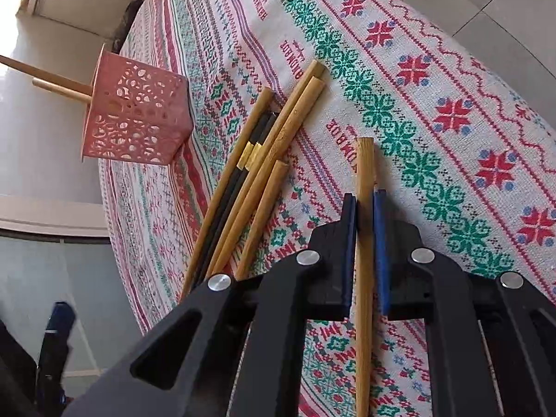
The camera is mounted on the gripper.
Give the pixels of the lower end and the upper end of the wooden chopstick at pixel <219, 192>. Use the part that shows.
<181, 300> and <269, 88>
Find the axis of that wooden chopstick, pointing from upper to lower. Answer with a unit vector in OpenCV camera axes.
[-0.43, 0.76, 0.49]
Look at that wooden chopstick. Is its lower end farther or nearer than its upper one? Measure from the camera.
Farther
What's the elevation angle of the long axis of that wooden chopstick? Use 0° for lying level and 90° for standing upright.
1°
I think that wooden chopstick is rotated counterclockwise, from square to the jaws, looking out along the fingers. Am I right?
No
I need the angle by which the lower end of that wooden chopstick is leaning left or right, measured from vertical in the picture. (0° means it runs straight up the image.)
Left by 22°
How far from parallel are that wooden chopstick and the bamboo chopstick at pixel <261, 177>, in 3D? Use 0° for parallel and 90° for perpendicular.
2°
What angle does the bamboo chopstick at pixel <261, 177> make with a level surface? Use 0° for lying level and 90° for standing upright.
0°
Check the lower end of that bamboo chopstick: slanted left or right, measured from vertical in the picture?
Left
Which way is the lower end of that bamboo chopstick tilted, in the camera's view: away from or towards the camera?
Away from the camera
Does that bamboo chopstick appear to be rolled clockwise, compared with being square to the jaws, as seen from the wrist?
Yes
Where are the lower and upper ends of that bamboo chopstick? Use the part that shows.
<213, 278> and <317, 78>
